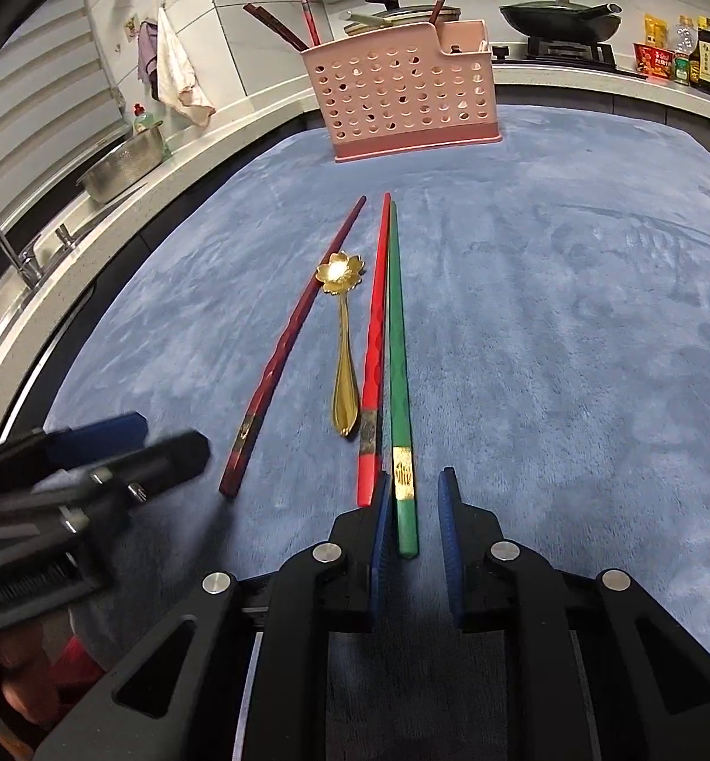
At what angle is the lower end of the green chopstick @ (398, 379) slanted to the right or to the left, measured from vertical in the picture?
right by 3 degrees
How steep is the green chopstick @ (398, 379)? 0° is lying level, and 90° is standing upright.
0 degrees
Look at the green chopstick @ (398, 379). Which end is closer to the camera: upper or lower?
lower
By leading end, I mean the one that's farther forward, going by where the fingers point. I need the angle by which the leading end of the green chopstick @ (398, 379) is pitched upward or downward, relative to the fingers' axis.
up by 40 degrees
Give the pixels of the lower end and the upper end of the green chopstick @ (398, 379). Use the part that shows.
(408, 558) and (392, 200)
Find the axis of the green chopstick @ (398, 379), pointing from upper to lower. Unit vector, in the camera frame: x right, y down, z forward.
(-0.03, 0.80, -0.60)
